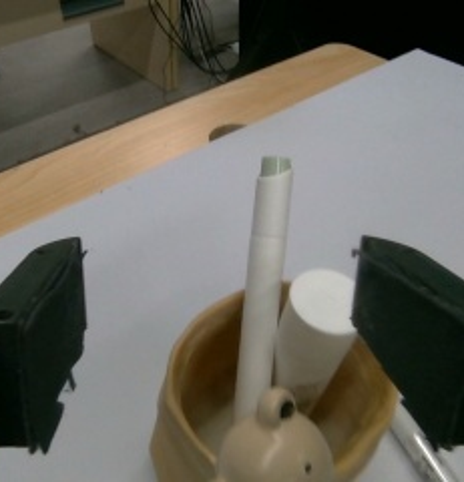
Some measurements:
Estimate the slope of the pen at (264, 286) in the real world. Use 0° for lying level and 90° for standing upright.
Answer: 48°
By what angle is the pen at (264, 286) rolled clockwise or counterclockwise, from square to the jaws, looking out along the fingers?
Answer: 5° clockwise
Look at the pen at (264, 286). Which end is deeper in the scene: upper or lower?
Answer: lower
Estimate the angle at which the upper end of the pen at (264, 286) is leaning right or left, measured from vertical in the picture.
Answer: 6° right
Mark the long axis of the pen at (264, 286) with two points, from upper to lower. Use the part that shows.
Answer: (277, 157) and (249, 421)
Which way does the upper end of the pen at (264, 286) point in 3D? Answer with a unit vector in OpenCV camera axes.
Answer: [0.09, -0.99, -0.09]
